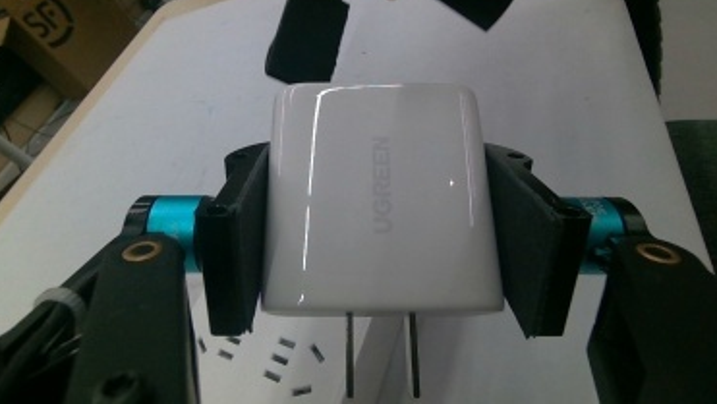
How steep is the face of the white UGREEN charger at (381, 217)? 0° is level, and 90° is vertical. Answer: 31°
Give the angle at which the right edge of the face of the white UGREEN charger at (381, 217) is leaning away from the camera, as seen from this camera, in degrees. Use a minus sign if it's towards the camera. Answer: 4
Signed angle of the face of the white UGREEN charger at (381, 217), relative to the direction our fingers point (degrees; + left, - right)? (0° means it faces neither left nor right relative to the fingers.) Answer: 2
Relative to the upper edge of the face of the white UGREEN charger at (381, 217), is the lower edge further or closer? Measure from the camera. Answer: closer
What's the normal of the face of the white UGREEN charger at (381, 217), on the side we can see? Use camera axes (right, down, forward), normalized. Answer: x=0.02, y=-0.23, z=-0.97
